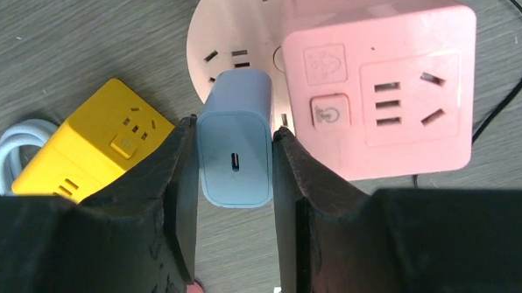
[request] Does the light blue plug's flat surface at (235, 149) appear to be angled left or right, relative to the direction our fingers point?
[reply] left
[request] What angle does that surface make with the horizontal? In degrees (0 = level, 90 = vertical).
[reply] 10°
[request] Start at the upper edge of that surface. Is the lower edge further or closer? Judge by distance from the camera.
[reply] further
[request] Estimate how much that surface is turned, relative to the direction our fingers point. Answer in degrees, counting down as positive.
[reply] -36
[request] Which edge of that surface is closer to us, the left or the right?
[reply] the right edge
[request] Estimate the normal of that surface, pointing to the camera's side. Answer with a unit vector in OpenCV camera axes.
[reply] x=-0.08, y=0.38, z=-0.92
